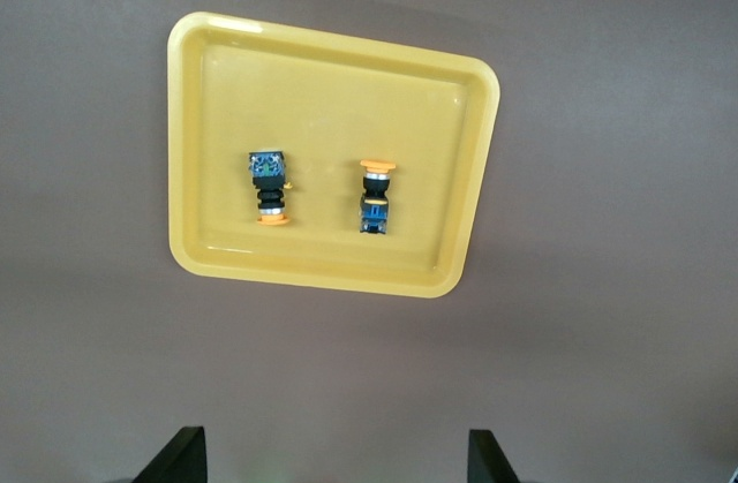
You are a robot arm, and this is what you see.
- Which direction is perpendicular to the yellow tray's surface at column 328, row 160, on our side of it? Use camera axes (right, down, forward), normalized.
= (0.08, 0.27, -0.96)
